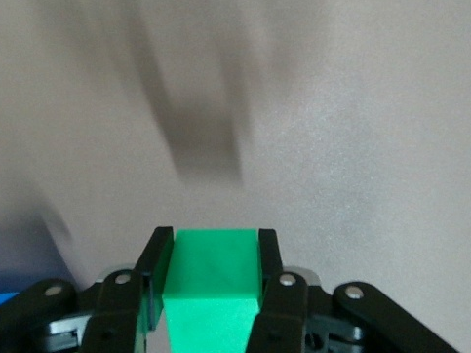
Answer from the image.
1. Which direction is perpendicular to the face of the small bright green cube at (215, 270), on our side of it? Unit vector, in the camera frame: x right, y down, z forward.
[-0.02, -0.83, -0.56]
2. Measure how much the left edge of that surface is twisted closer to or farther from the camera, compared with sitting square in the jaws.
0°
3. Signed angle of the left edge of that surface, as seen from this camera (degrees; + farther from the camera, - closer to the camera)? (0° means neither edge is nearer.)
4
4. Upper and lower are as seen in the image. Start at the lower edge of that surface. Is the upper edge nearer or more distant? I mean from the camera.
more distant
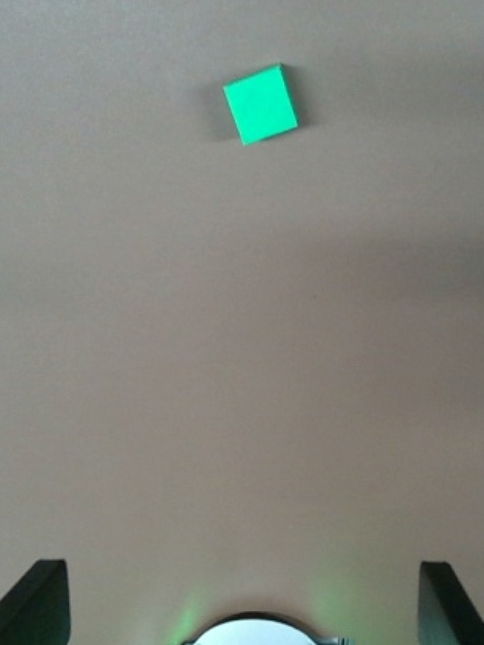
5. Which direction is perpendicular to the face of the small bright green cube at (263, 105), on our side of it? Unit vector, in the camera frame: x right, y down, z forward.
[-0.10, 0.39, -0.92]
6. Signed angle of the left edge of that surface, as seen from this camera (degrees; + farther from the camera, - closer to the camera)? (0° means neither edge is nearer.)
4
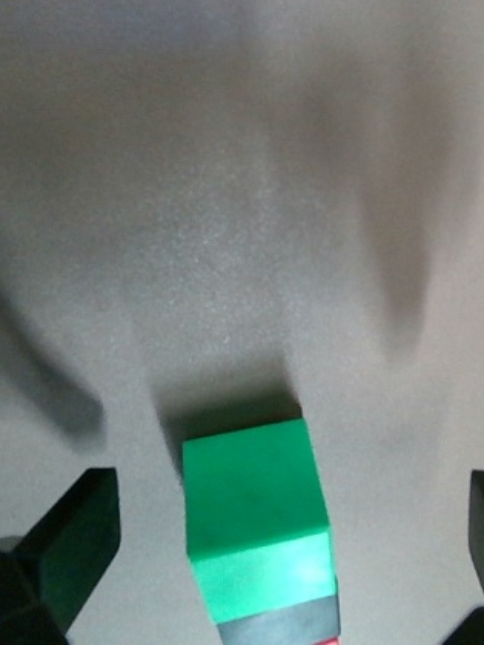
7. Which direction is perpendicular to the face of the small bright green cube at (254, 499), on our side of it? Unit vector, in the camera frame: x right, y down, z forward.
[-0.11, -0.77, -0.63]
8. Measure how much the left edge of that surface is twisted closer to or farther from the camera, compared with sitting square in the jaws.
0°
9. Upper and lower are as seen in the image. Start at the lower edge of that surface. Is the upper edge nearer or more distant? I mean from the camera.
more distant
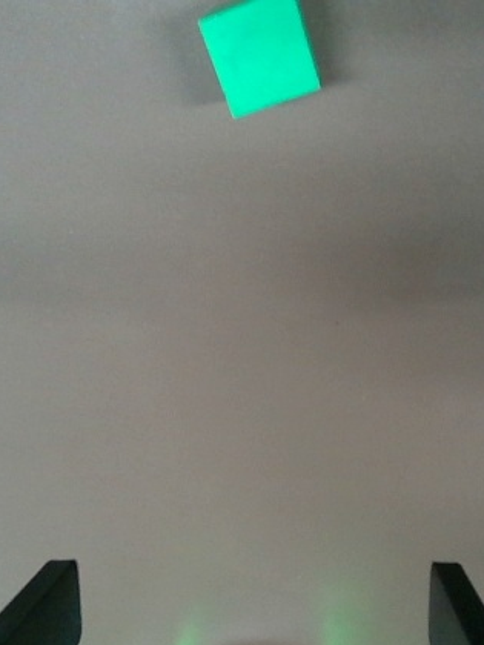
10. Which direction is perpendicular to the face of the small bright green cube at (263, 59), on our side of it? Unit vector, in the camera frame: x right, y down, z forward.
[-0.10, 0.51, -0.85]
